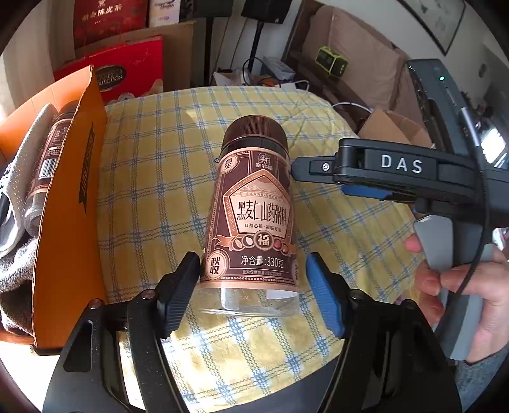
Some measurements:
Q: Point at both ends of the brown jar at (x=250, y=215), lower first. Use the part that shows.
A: (x=245, y=316) and (x=256, y=115)
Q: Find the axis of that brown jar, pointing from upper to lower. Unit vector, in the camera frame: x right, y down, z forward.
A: x=-0.04, y=0.87, z=-0.49
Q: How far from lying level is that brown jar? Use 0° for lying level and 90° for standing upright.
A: 2 degrees
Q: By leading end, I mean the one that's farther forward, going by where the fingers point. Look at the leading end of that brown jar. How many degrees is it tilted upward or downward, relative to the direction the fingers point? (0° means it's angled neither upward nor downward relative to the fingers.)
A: 45 degrees up
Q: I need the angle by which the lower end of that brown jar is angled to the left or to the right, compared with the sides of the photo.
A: 3 degrees left
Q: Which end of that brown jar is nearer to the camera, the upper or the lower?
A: lower
